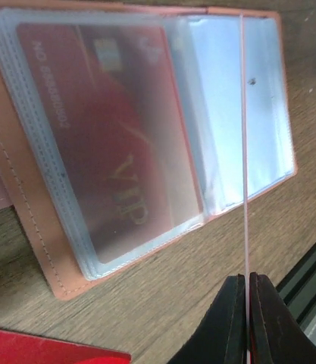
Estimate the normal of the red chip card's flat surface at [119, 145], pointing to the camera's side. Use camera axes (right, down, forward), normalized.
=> (0.50, 0.05, -0.86)
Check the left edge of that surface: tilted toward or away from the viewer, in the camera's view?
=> Toward.
